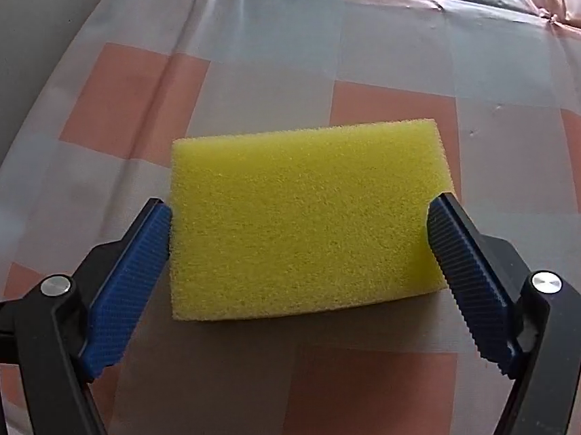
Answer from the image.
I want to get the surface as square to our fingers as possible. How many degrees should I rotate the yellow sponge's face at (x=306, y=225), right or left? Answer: turn it 2° left
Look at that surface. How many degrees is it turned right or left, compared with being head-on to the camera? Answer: 3° right
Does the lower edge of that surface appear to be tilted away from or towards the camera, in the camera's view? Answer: towards the camera
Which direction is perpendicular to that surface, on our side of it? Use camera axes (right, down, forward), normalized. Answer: [0.02, -0.21, -0.98]
